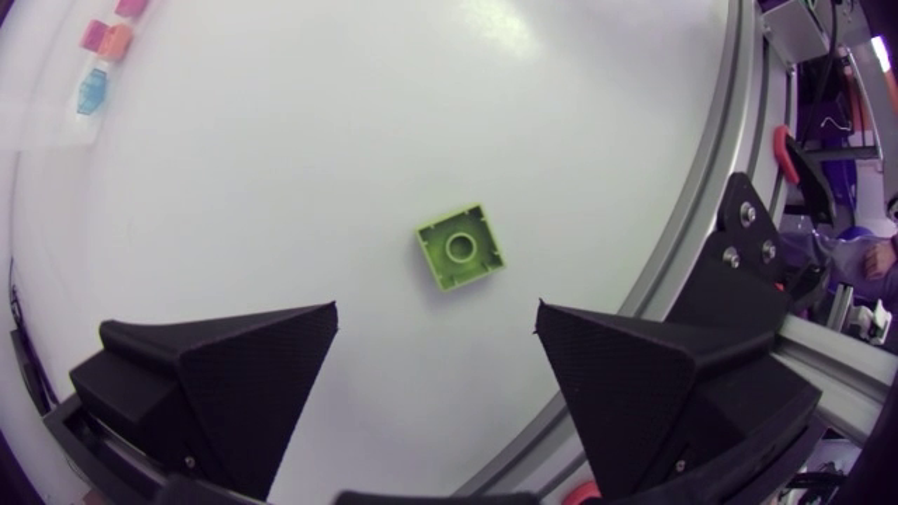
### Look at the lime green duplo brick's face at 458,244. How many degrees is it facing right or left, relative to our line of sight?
3 degrees right.

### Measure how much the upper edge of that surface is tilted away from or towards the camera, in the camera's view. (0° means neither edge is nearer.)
8 degrees towards.

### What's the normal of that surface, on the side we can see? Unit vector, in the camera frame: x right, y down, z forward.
x=0.02, y=0.16, z=-0.99

